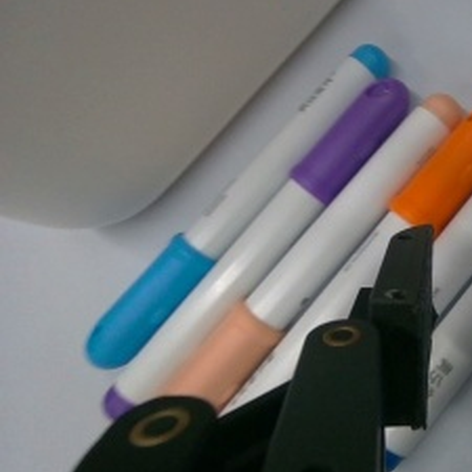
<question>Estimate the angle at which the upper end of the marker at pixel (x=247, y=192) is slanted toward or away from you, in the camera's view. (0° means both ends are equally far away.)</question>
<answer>Toward me by 6 deg.</answer>
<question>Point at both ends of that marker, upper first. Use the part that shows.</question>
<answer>(x=377, y=47) and (x=94, y=364)</answer>
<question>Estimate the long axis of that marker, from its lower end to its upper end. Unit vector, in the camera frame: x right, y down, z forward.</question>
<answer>x=0.62, y=-0.77, z=-0.17</answer>
